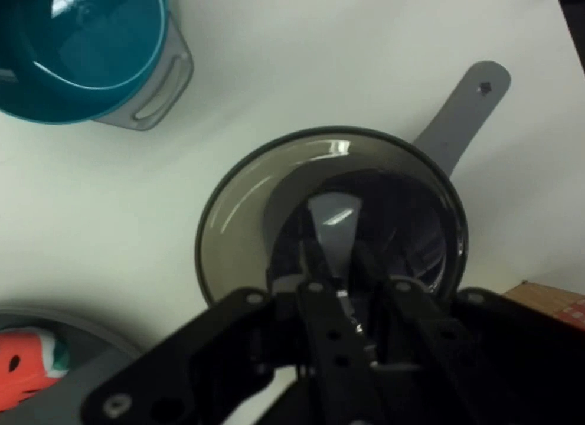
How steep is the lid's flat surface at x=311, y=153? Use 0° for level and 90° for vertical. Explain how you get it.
Normal (right, down, forward): (0.05, 0.25, -0.97)
Up: (0.16, 0.29, -0.94)
Result: 7°

